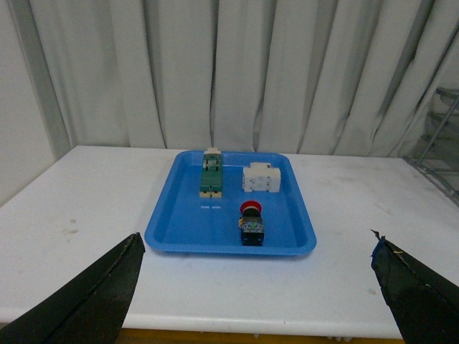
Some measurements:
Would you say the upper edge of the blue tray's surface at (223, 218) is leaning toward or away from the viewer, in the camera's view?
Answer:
away
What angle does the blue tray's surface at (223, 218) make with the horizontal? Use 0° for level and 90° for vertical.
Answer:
0 degrees
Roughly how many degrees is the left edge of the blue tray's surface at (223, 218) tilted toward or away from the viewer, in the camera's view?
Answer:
1 degree toward
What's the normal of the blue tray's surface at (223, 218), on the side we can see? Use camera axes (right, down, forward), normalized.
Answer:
x=0.02, y=-0.86, z=-0.51
